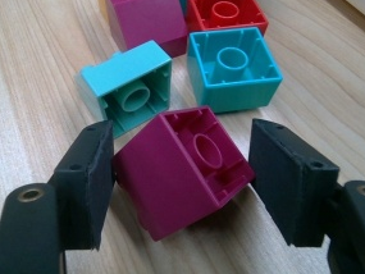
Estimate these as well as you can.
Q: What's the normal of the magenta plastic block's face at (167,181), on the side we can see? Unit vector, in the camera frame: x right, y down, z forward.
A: [-0.59, 0.11, -0.80]
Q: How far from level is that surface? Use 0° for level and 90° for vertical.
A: 53 deg
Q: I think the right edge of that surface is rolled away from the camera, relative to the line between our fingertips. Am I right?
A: Nope
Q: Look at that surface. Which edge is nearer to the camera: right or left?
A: The right edge
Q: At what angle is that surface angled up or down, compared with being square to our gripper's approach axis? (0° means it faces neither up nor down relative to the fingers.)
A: Up by 13 deg
